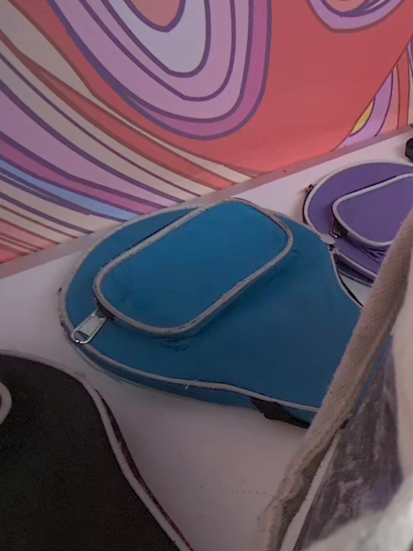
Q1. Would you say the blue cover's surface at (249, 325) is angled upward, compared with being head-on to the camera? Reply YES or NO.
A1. YES

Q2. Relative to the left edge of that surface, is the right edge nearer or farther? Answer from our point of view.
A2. nearer

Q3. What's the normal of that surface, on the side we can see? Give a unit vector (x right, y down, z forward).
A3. (-0.18, -0.57, -0.80)

